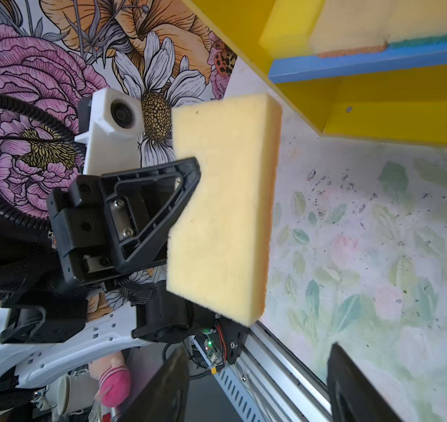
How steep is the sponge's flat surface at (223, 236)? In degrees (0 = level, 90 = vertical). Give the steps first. Normal (right, down, forward): [-0.60, 0.04, -0.80]
Up: [-0.77, -0.24, -0.59]
Result: 22°.
